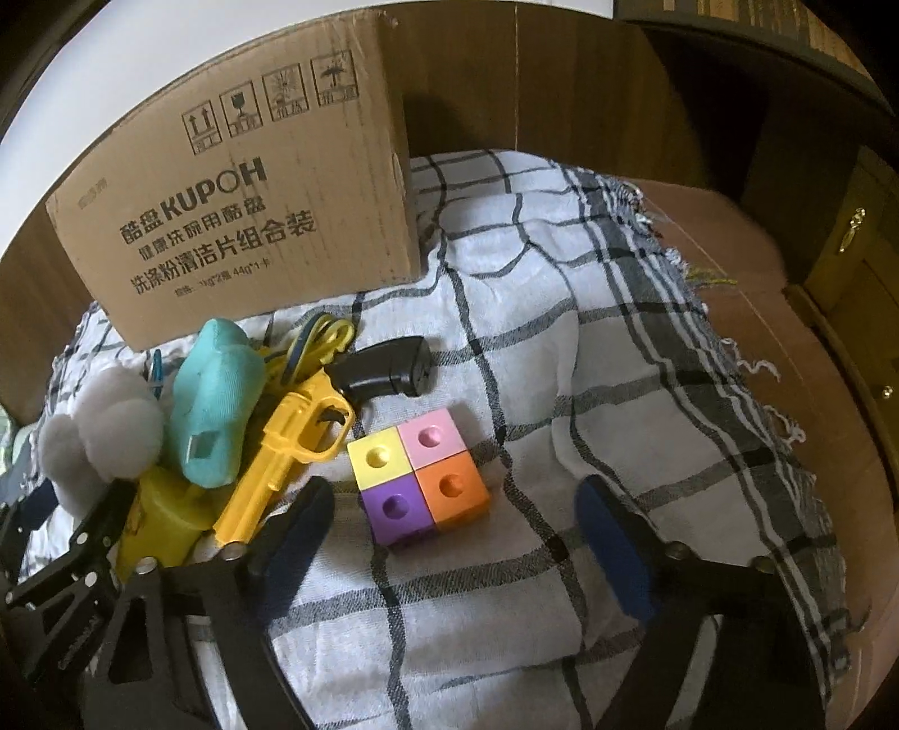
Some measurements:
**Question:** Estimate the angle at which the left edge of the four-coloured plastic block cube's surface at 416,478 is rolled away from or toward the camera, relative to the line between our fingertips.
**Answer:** Away by 4°

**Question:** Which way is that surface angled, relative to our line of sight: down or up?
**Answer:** Up

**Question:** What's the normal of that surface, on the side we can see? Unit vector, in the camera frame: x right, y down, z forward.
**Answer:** (-0.08, -0.60, -0.80)

